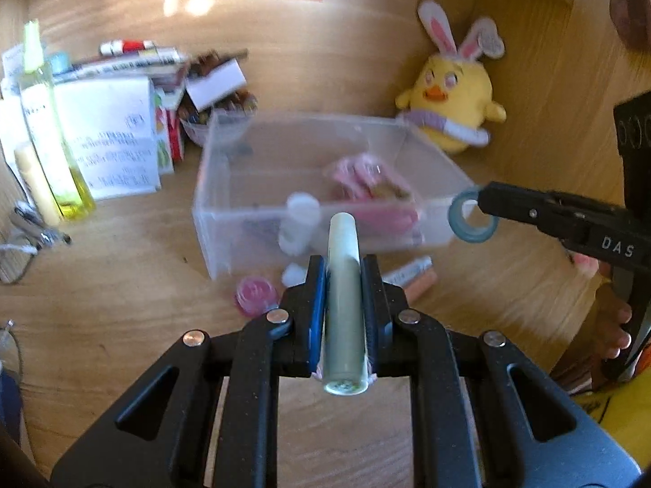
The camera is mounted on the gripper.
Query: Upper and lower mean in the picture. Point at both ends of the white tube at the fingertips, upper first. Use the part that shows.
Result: (342, 212) and (344, 395)
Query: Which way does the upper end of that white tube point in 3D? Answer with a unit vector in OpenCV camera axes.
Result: x=0.05, y=-0.62, z=0.78
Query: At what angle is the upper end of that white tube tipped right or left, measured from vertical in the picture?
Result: Left by 1°
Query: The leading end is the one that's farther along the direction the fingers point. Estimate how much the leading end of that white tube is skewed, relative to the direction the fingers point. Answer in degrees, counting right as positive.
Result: 0
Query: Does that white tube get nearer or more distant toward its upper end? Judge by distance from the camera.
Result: More distant
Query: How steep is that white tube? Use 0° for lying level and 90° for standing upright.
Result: 11°
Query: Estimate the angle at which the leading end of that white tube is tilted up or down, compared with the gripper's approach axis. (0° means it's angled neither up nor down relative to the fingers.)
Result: Up by 13°
